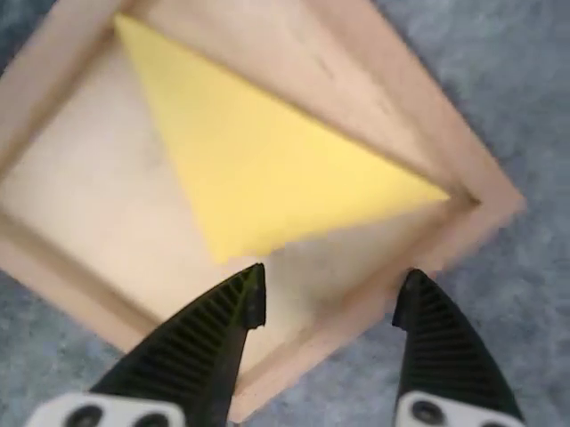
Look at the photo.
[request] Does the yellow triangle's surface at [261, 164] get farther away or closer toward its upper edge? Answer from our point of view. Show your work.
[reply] Normal (right, down, forward): (0.05, 0.50, -0.86)
Result: closer
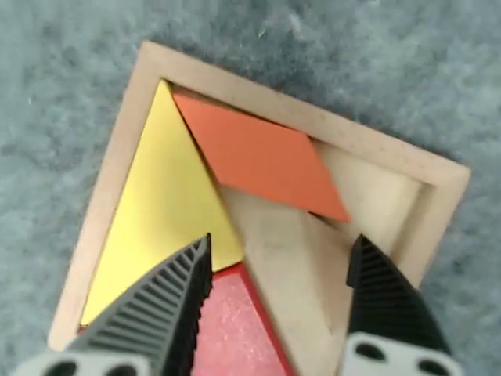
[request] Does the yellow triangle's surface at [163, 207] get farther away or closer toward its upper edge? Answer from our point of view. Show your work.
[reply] Normal (right, down, forward): (-0.04, 0.17, -0.98)
Result: closer
